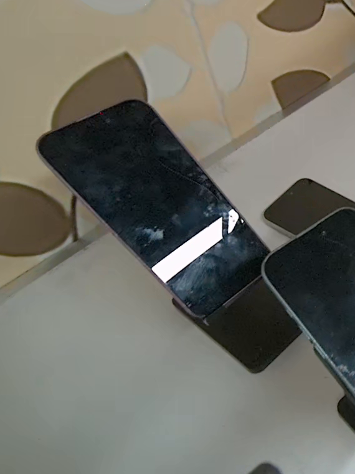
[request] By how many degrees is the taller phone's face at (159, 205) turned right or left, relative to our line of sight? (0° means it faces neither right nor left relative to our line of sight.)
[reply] 5° right
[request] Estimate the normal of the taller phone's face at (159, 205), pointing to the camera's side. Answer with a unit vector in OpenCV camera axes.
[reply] [0.11, -0.10, -0.99]
